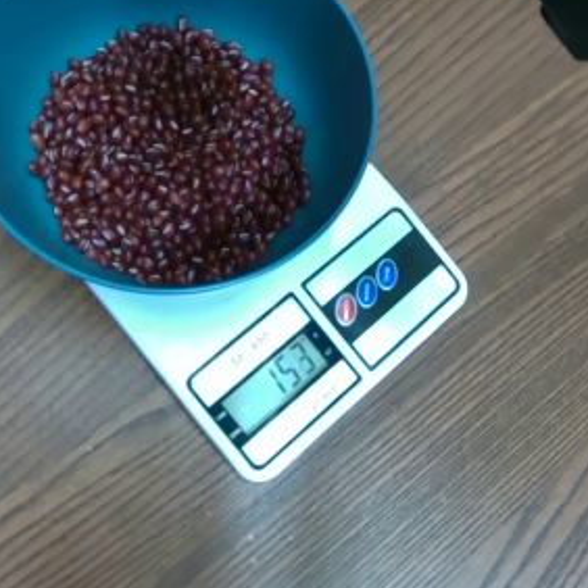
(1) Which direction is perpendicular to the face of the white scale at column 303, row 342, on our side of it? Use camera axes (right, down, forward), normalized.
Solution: (0.20, -0.13, -0.97)
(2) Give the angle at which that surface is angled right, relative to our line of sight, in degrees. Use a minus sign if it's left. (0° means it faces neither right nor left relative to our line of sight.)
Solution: 12
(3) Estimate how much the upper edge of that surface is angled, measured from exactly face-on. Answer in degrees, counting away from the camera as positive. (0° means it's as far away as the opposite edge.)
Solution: 3
